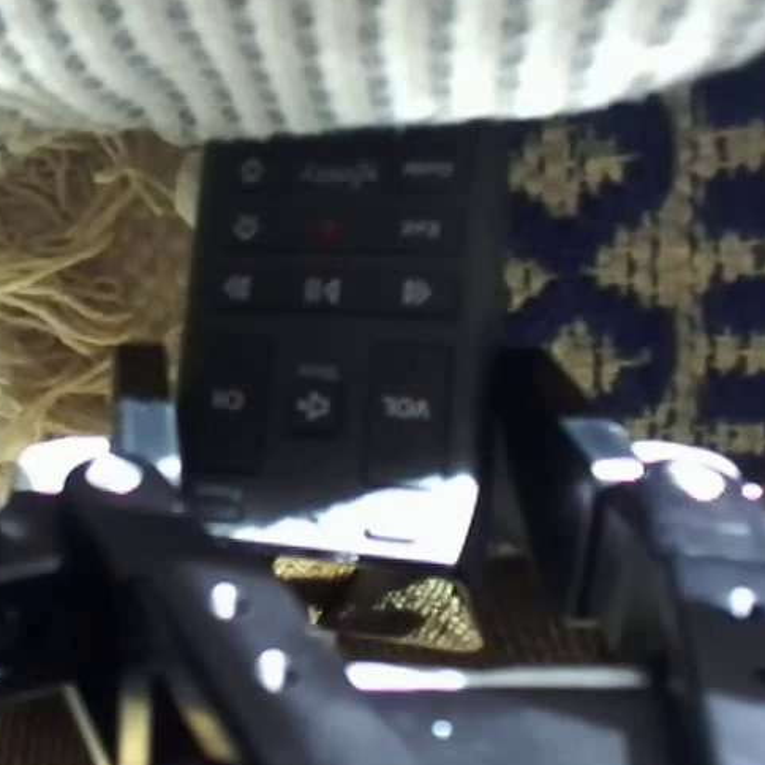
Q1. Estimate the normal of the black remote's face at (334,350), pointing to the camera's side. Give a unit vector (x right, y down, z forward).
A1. (-0.02, -0.14, -0.99)

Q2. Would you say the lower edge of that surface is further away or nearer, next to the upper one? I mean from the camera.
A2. Nearer.

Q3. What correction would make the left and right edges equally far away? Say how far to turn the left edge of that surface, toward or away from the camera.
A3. Turn it 4° toward the camera.

